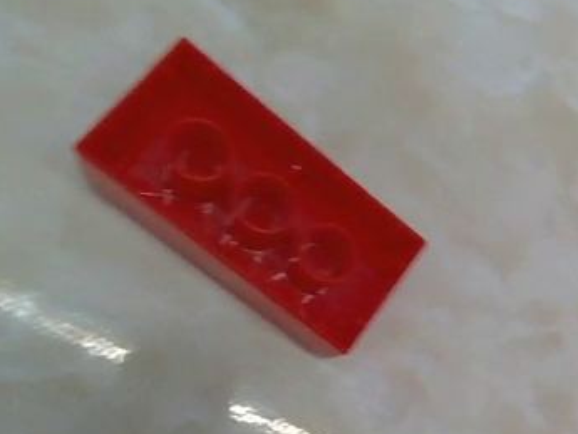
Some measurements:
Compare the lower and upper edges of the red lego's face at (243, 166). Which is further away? The upper edge.
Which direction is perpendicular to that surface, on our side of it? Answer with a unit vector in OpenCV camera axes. [0.16, -0.21, -0.96]
